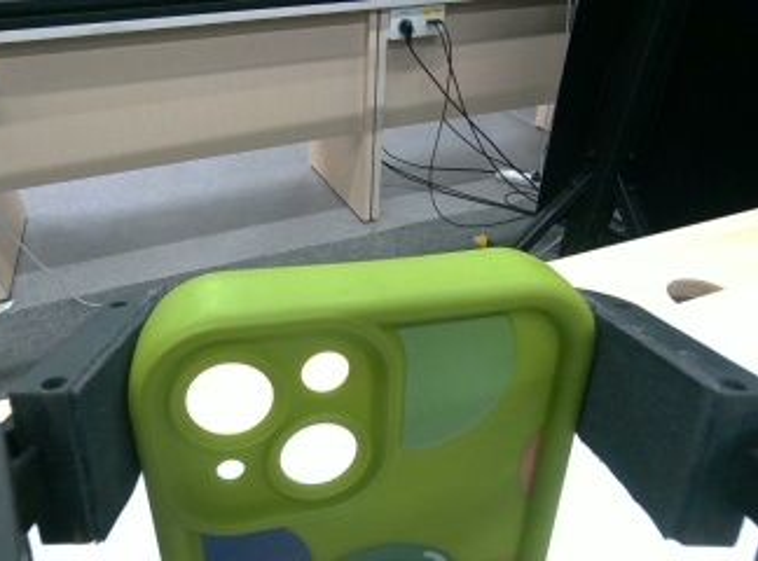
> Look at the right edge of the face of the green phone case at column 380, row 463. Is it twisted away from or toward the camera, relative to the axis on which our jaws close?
away
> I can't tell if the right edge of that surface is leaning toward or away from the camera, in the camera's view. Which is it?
away
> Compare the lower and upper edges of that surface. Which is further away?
lower
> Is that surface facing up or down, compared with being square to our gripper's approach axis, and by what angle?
down by 2 deg
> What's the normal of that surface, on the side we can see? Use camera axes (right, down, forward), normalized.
[0.25, 0.33, -0.91]
